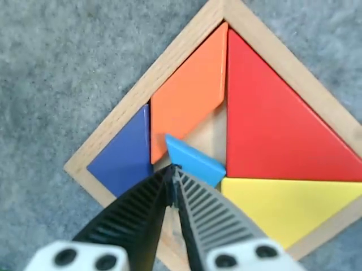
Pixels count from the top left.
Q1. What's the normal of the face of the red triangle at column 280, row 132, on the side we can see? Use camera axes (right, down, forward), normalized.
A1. [-0.13, 0.21, -0.97]

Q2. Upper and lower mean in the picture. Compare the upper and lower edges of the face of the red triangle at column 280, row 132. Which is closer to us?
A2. the upper edge

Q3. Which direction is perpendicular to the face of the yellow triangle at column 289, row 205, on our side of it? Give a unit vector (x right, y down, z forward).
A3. [-0.14, 0.23, -0.96]

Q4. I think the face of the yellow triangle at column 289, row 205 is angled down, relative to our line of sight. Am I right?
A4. yes

